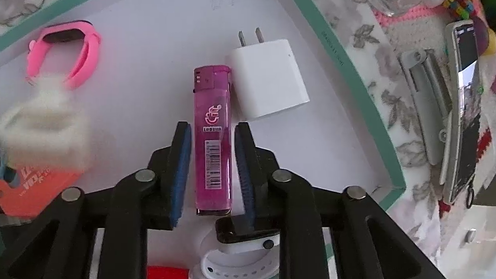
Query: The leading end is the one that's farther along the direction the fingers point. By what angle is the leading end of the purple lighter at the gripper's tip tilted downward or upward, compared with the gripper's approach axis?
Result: 57 degrees upward.
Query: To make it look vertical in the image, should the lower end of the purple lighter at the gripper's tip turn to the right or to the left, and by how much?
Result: 0 degrees.
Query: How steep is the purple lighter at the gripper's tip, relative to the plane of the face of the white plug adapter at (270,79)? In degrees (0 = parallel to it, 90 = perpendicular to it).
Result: 2 degrees.
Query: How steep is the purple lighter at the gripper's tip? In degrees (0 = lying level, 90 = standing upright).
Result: 2 degrees.
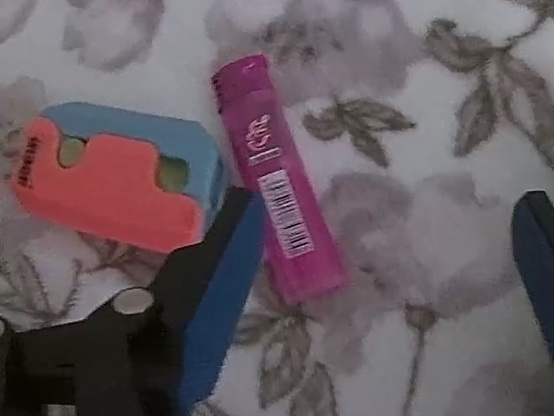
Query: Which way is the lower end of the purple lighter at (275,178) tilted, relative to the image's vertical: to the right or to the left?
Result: To the right.
